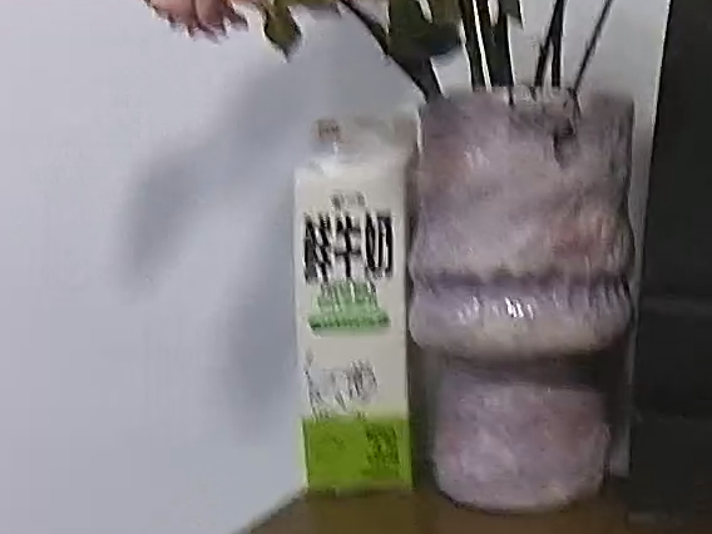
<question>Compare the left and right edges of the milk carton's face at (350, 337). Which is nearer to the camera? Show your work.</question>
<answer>Normal (right, down, forward): (-0.27, 0.07, -0.96)
Result: Right</answer>
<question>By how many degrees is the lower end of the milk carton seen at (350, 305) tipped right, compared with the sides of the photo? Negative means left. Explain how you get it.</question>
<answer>Ends: lower (358, 491); upper (355, 119)
Result: 0</answer>
